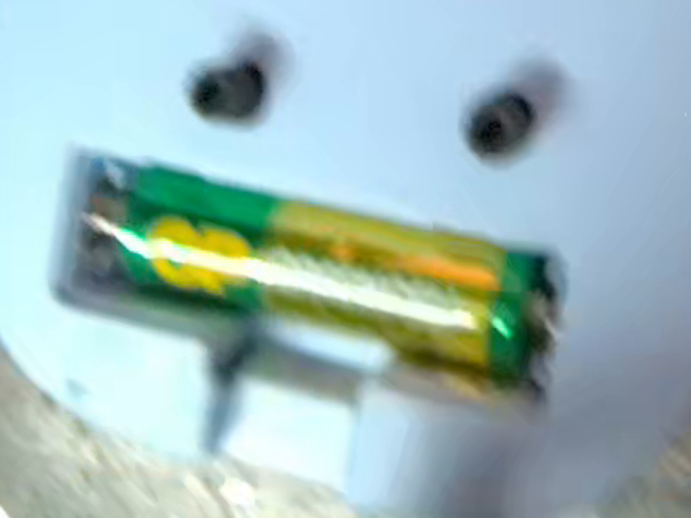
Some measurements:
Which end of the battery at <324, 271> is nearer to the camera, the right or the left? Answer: Right
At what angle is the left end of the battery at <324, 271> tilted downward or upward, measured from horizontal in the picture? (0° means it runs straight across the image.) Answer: 14 degrees up
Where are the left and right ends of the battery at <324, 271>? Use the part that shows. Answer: <81, 210> and <556, 328>
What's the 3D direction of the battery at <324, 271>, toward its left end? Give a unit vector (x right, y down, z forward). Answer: (-0.92, -0.22, 0.32)
